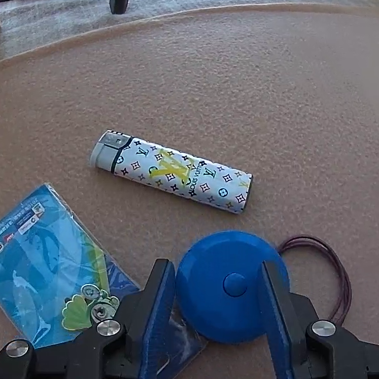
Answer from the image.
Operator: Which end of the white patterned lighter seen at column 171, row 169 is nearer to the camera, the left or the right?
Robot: The right end
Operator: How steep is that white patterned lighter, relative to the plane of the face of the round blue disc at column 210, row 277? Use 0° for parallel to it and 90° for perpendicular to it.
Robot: 3 deg
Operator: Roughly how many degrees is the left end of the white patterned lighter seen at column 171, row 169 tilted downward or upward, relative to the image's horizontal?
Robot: Upward by 19 deg
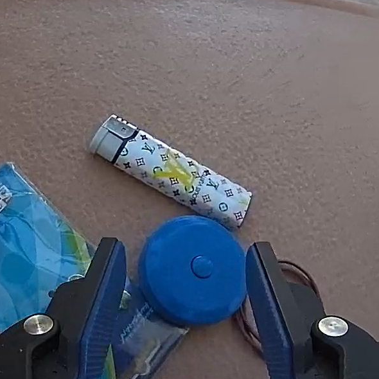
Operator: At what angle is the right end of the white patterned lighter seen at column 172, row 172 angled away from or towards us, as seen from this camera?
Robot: Away from us by 2 deg
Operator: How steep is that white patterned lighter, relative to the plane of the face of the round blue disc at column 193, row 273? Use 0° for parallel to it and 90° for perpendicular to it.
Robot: 3 deg
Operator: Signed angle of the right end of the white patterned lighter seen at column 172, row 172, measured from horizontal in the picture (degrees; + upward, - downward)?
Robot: -31
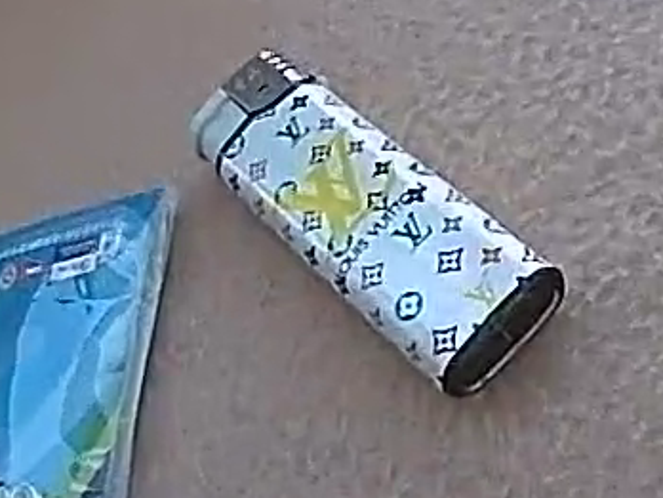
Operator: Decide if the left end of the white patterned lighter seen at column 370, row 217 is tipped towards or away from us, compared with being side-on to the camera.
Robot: Away from us
